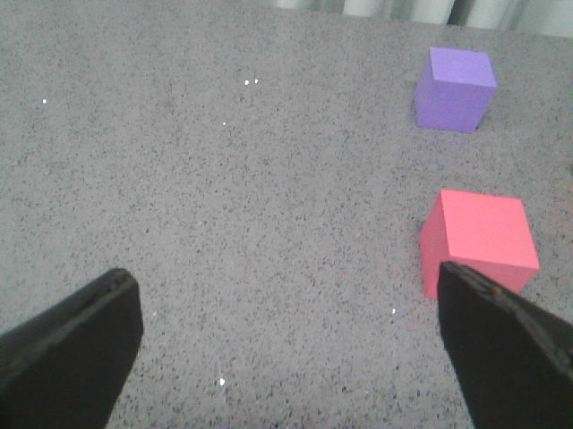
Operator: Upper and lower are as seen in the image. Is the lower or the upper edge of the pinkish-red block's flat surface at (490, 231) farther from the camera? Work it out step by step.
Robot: Normal (right, down, forward): x=0.04, y=-0.60, z=-0.80
Result: The upper edge
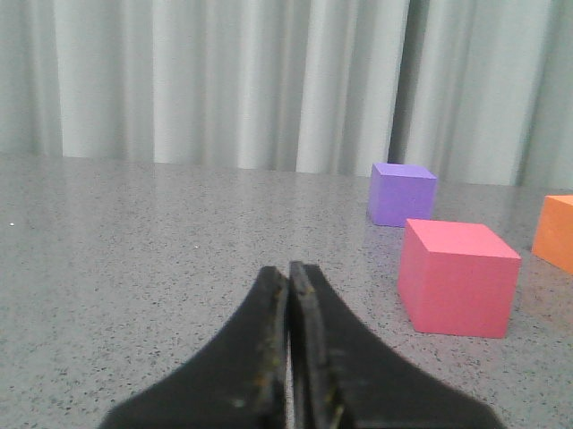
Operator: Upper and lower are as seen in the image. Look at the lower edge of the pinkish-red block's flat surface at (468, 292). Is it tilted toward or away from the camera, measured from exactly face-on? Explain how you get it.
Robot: Normal (right, down, forward): x=-0.06, y=0.33, z=-0.94
Result: Away from the camera
